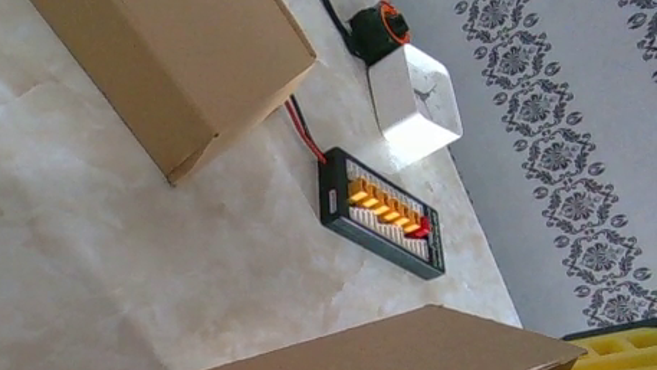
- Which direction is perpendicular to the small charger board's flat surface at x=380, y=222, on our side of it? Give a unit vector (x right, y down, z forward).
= [0.74, -0.41, -0.54]
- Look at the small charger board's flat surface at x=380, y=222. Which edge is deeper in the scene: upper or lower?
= upper
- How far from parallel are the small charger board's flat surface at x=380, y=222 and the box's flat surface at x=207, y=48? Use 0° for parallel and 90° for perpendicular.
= 2 degrees
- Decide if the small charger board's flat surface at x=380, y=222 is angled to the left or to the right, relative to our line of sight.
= right
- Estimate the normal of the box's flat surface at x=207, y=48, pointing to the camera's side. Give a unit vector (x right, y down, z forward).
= [0.74, -0.43, -0.52]
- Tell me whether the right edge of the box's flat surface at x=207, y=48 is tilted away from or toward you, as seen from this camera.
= away
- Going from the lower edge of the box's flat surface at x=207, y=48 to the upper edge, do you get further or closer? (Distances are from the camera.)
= further
